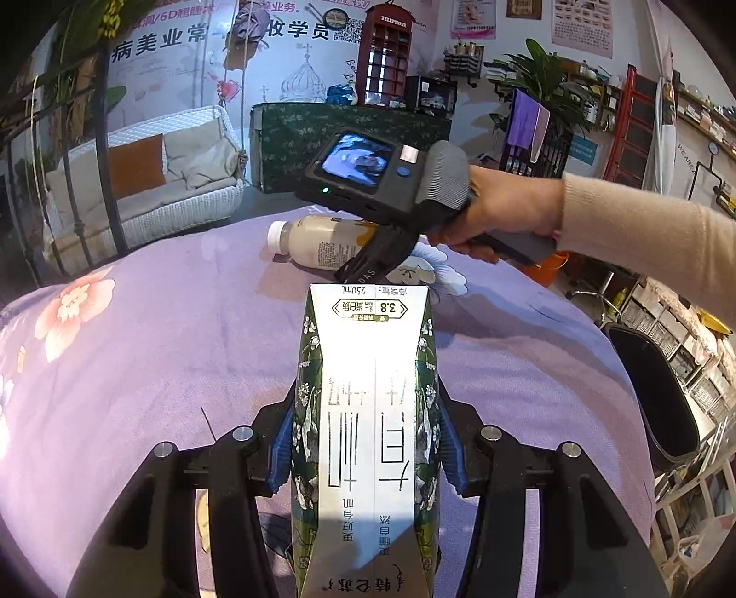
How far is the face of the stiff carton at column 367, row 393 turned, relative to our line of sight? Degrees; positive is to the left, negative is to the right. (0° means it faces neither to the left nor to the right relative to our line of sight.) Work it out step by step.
Normal (right, down, forward): x=-0.01, y=-0.55, z=-0.84
Result: 1
